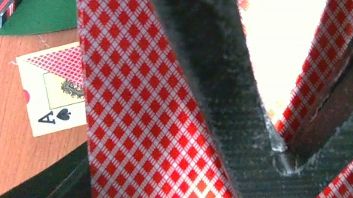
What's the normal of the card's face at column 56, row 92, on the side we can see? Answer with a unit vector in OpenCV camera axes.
(-0.23, 0.18, -0.96)
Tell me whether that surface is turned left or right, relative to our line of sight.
Left.
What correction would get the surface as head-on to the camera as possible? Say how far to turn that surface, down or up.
Turn it 9° up.
